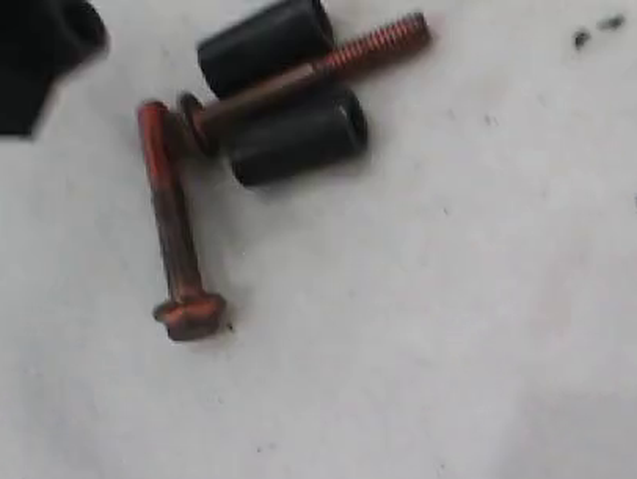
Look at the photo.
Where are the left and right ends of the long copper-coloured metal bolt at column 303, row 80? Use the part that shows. column 186, row 131 and column 428, row 26
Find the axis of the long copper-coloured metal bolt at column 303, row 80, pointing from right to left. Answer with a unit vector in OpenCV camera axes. (-0.92, 0.31, 0.26)
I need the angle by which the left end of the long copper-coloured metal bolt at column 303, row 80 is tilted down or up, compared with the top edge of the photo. down by 23°
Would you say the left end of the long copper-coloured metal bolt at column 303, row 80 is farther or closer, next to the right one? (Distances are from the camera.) farther
